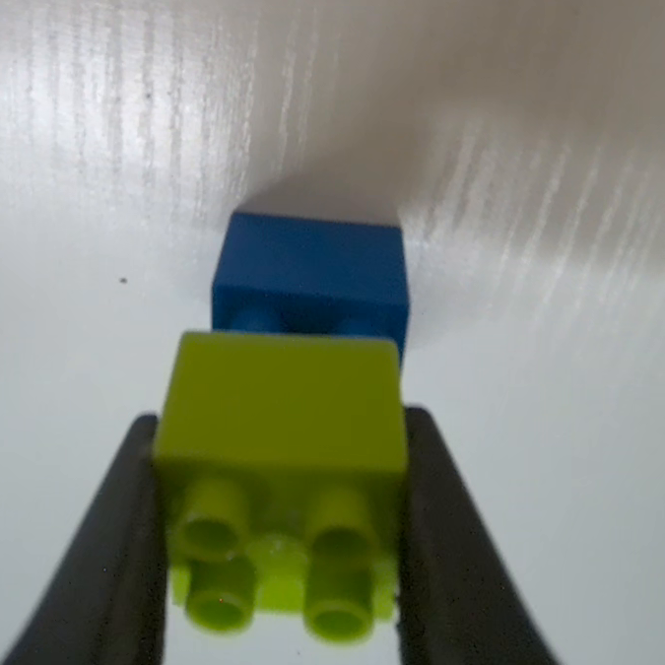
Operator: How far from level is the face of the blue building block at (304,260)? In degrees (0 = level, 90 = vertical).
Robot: 88 degrees.
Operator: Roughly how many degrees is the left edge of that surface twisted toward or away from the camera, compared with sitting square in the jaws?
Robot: Toward by 6 degrees.
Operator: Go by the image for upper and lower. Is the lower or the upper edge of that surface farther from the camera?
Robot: Upper.
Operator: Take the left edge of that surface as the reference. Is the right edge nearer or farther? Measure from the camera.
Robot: Farther.
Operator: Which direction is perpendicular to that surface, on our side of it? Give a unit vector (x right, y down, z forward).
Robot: x=0.16, y=-0.72, z=-0.68
